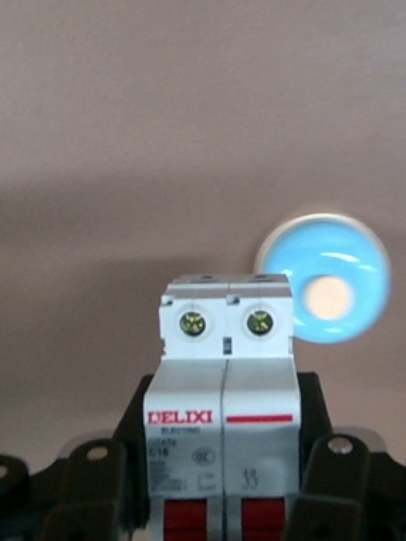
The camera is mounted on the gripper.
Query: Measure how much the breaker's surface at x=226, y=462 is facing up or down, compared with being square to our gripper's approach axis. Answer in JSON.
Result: {"direction": "up", "degrees": 5}
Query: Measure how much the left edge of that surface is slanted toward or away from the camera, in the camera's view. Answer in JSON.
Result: {"direction": "away", "degrees": 3}
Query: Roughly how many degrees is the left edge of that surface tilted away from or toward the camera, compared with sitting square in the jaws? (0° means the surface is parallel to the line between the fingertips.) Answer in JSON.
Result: {"direction": "toward", "degrees": 1}
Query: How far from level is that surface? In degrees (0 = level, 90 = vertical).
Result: 8°.
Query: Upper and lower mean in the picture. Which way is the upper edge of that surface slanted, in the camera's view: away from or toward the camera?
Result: Toward.
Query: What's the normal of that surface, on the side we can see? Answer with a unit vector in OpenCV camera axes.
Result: (-0.09, 0.14, -0.99)
